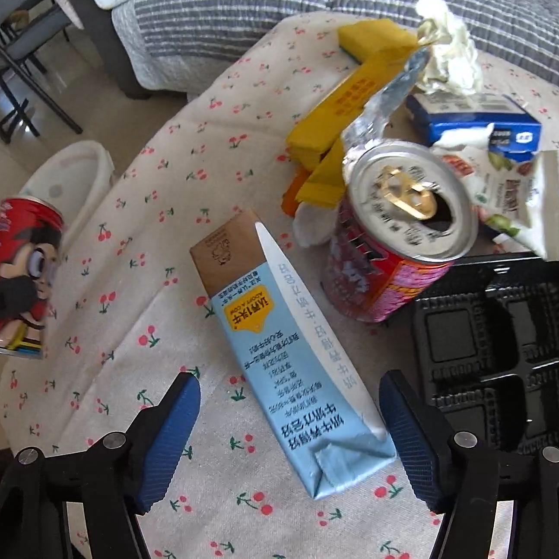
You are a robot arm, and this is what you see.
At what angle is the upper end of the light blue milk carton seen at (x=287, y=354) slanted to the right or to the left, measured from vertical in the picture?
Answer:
To the left by 28 deg
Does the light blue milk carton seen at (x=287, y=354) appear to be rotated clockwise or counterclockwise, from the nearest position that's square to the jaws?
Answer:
Counterclockwise
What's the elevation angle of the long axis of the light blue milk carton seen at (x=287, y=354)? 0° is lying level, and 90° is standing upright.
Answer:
3 deg
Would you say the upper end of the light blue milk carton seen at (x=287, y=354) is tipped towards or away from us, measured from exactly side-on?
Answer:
Away from us
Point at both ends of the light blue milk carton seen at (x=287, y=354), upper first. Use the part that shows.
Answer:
(x=221, y=222) and (x=357, y=482)
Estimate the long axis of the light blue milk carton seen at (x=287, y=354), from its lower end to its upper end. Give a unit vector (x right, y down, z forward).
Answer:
(-0.45, -0.82, 0.36)
